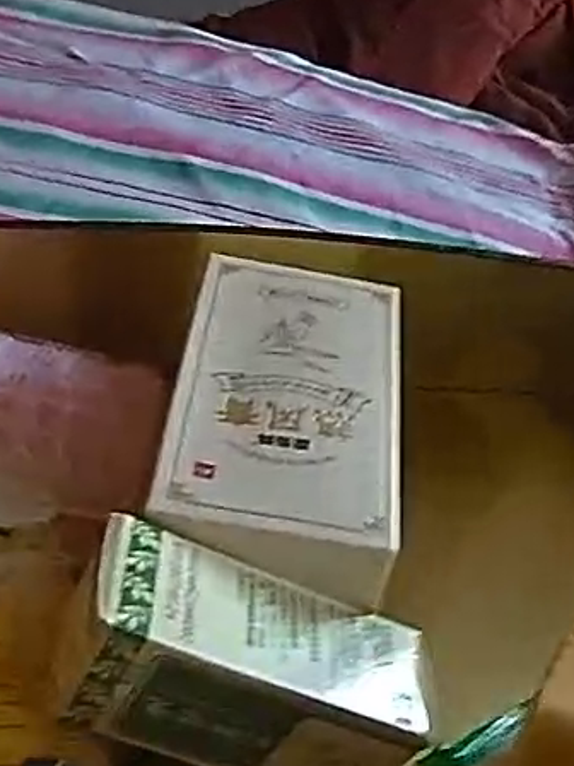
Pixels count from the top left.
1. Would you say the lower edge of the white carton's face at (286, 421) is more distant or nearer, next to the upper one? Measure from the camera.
Nearer
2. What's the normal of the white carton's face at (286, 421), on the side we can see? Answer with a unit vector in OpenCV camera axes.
x=0.14, y=-0.77, z=-0.63
